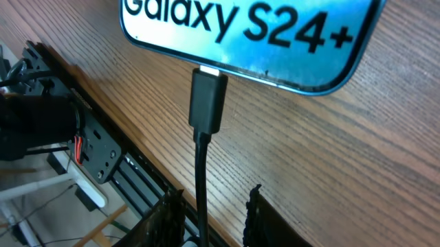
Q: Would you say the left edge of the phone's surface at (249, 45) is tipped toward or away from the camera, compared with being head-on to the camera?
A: Away from the camera
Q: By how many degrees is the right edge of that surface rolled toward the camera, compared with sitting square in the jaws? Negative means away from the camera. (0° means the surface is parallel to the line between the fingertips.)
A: 30
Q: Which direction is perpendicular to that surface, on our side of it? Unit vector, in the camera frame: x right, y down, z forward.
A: [-0.50, 0.29, -0.81]
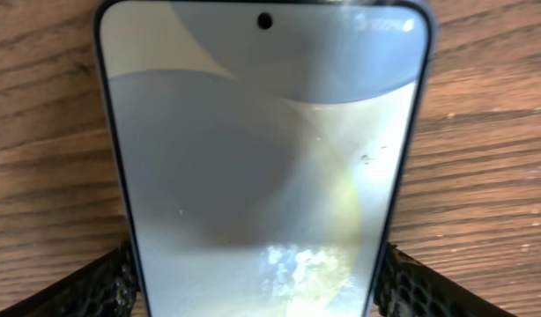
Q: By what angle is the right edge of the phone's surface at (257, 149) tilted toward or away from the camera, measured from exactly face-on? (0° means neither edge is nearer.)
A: Away from the camera by 1 degree
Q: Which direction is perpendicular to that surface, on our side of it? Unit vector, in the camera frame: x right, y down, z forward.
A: [0.06, 0.39, -0.92]
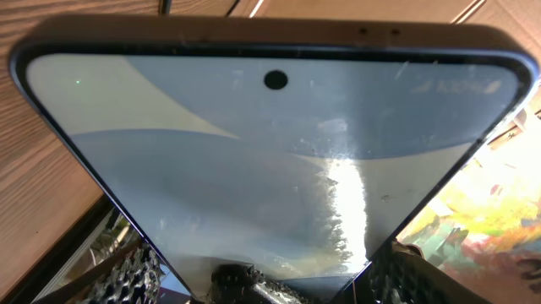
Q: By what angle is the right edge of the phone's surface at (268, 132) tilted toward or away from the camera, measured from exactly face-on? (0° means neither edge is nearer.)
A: Toward the camera by 1 degree
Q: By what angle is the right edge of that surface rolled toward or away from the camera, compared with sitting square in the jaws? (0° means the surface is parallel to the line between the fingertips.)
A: 0 degrees
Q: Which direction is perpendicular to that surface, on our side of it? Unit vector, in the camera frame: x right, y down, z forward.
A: [-0.01, 0.65, -0.76]
